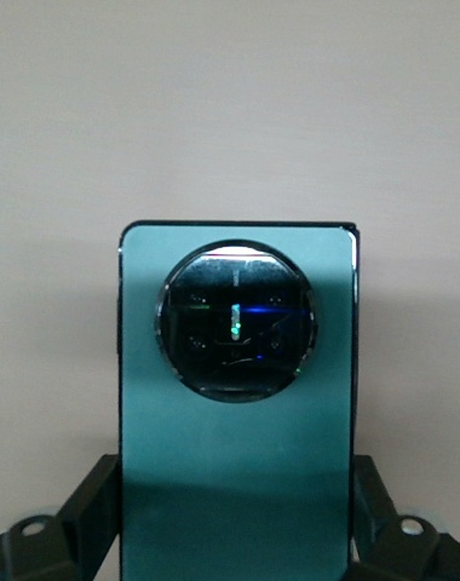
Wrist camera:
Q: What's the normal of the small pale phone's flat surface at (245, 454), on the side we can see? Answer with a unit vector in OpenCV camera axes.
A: (-0.09, 0.03, -1.00)
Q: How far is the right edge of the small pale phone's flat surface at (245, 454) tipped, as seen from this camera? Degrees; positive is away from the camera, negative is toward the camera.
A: -3
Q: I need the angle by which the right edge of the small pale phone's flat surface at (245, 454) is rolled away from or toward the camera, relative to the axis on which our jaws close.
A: toward by 1°
